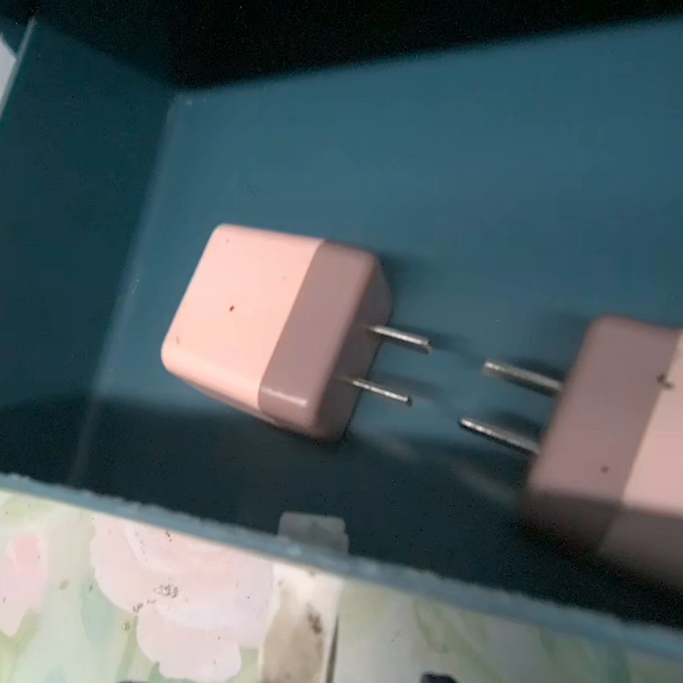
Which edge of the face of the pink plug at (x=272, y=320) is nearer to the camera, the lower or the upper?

Lower

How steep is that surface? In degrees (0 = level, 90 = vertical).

7°

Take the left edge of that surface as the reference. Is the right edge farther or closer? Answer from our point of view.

Closer

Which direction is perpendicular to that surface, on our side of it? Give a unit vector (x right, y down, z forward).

x=-0.20, y=-0.31, z=-0.93

